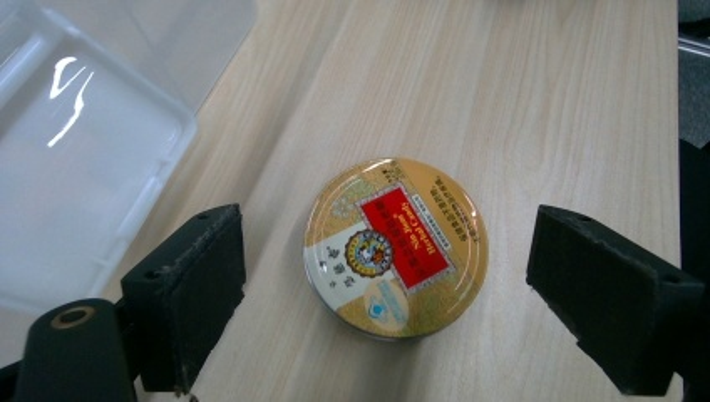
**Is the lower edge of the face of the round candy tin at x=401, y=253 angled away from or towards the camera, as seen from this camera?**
towards

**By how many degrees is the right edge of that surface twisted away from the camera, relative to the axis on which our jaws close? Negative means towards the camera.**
2

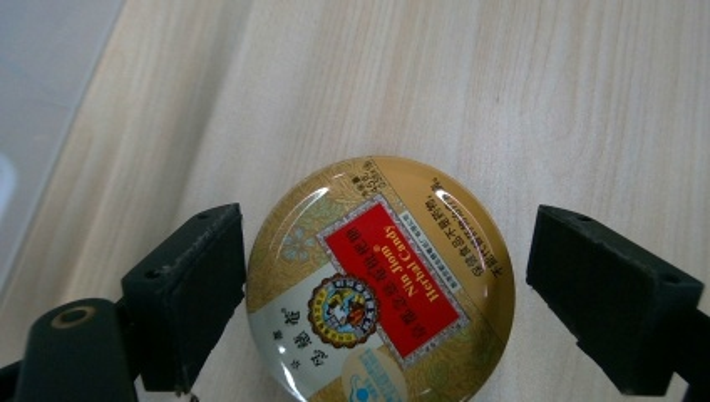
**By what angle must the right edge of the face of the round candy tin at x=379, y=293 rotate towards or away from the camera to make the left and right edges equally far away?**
turn it towards the camera by 5°

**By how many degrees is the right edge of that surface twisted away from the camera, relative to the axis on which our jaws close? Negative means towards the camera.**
1

